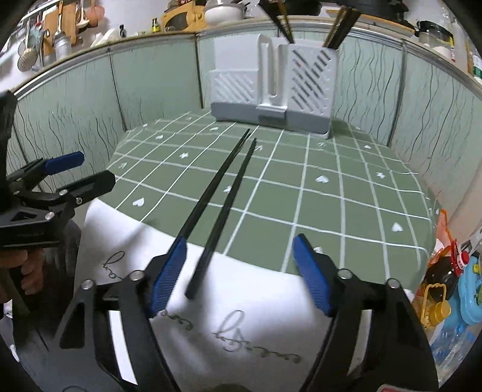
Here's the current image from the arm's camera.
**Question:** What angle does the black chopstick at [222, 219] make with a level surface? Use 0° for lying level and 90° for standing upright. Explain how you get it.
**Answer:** Ends: upper [255, 138]; lower [189, 299]
Axis, lower to upper (right, down, forward): x=0.25, y=-0.68, z=0.69
Up: x=-0.03, y=-0.73, z=-0.68
Result: 1°.

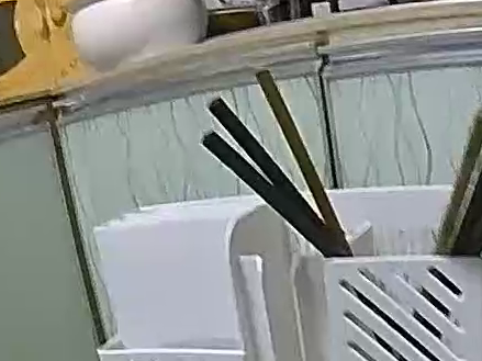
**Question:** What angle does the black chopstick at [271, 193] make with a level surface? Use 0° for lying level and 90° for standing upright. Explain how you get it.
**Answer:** Ends: left [203, 135]; right [337, 253]
Axis, right to left (right, down, forward): x=-0.72, y=-0.64, z=-0.26
Up: x=-0.16, y=-0.98, z=-0.14
Result: 51°.

